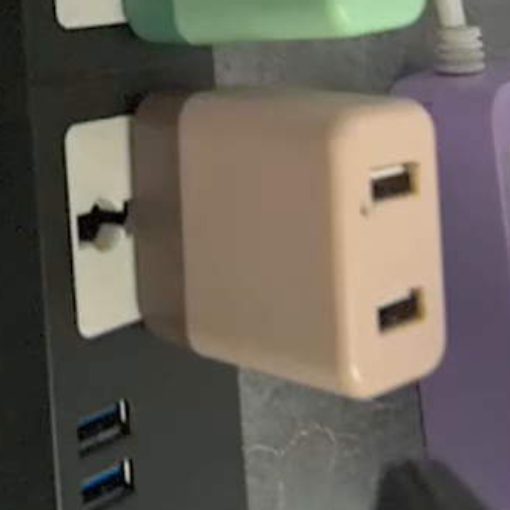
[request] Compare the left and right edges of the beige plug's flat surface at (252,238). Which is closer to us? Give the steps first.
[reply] Normal (right, down, forward): [-0.62, 0.17, -0.77]
Result: Right
